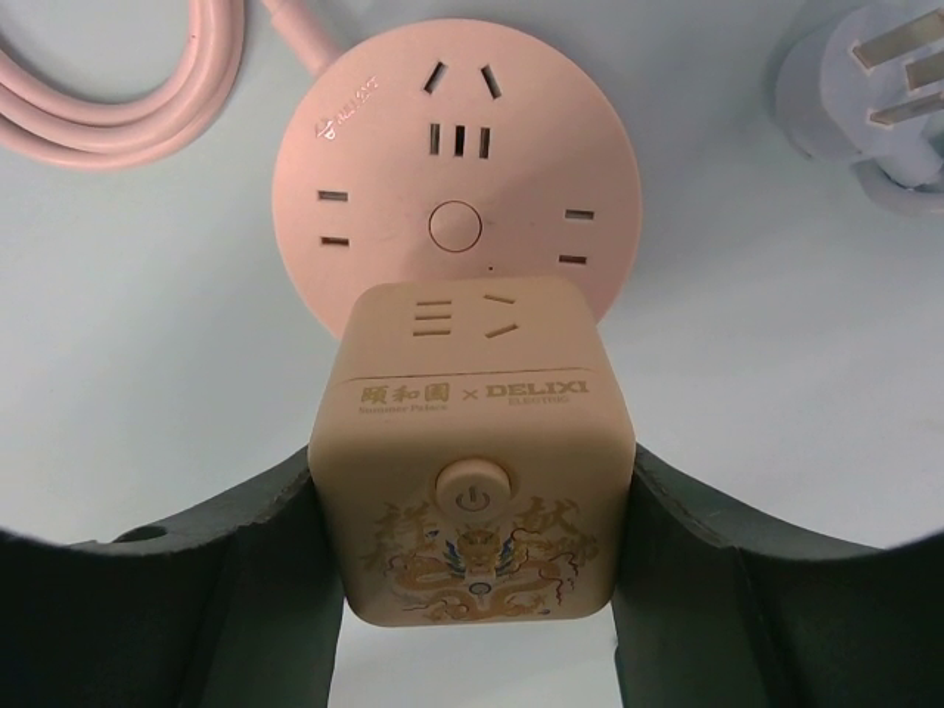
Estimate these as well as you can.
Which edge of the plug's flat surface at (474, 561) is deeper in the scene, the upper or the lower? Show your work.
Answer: Normal (right, down, forward): [0.04, 0.45, -0.89]
Result: lower
